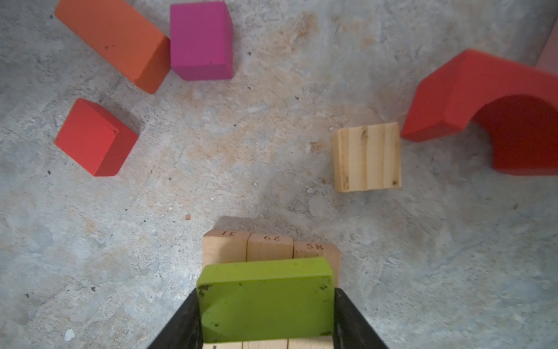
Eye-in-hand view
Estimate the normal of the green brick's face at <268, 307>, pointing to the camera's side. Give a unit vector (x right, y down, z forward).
(0.06, 0.05, -1.00)
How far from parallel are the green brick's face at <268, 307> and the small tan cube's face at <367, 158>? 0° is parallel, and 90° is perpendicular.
8°
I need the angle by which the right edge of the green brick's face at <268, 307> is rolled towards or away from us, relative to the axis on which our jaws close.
0°
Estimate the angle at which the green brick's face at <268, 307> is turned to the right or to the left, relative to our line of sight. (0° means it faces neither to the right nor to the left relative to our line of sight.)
Right by 1°
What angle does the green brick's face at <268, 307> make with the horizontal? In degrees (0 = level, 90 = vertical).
6°
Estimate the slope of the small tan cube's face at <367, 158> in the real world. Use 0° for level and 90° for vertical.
2°
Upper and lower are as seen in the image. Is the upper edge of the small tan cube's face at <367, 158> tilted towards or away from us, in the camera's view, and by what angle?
Away by 4°
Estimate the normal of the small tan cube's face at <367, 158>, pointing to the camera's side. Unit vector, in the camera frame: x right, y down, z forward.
(-0.07, 0.00, -1.00)
